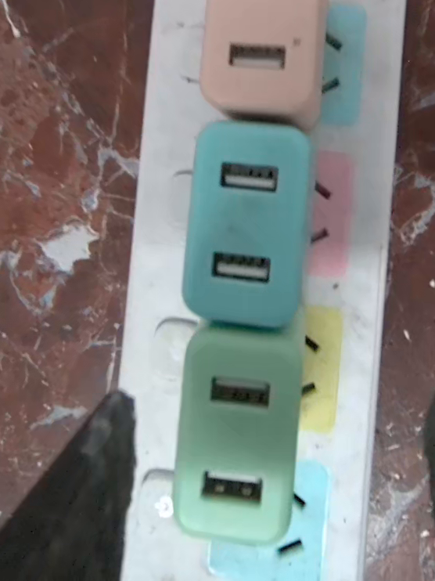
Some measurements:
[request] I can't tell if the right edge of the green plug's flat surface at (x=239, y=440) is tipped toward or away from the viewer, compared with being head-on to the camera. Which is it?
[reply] Toward.
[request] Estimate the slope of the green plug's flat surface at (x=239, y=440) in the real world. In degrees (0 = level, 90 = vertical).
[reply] 1 deg.
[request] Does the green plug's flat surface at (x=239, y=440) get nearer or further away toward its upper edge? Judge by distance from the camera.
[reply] Nearer.
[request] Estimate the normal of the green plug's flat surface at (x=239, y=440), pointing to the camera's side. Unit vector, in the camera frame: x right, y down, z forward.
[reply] [-0.20, 0.22, -0.95]
